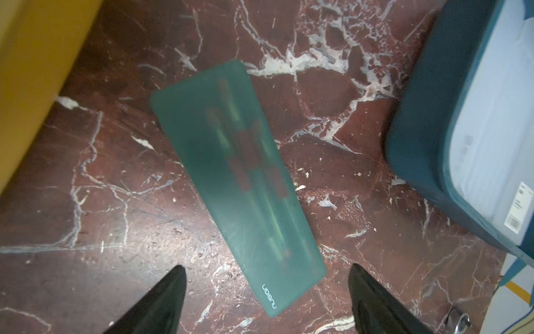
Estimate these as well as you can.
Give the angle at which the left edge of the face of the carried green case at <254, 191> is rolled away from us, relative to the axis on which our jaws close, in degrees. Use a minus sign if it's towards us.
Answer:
-19
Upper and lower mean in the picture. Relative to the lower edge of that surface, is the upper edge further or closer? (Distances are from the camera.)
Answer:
closer
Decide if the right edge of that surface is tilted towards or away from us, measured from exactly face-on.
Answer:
away from us
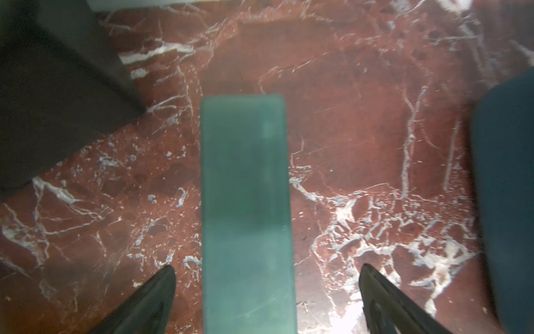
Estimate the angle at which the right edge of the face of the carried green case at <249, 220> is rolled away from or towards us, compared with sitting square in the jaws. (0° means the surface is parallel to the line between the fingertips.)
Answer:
away from us by 3°
